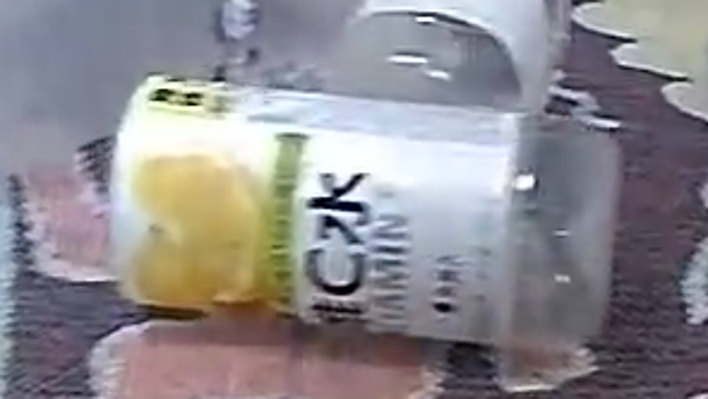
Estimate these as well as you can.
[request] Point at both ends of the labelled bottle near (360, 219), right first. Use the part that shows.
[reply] (615, 250) and (107, 187)
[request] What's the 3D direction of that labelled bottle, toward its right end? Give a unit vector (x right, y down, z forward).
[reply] (0.98, 0.12, -0.14)
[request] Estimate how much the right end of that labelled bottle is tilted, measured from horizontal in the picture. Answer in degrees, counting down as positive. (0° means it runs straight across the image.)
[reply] 7
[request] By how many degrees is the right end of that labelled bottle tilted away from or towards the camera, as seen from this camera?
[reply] towards by 8 degrees
